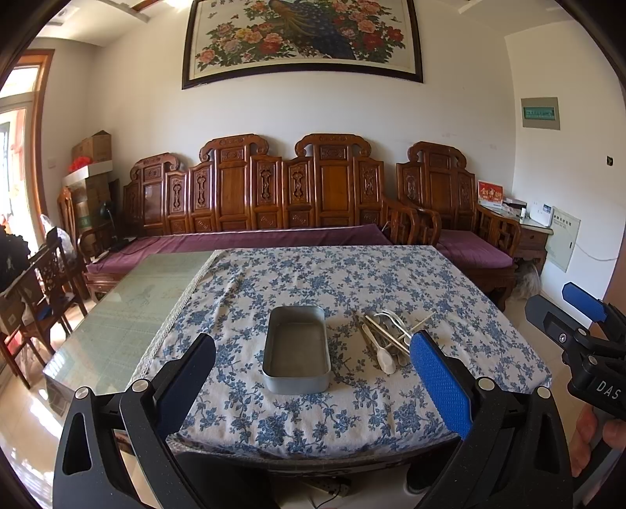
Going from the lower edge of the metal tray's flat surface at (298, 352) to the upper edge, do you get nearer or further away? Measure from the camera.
further away
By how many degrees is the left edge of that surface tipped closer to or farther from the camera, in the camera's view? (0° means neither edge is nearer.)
4° farther from the camera
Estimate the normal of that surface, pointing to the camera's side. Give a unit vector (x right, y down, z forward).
x=-0.02, y=-0.90, z=-0.43
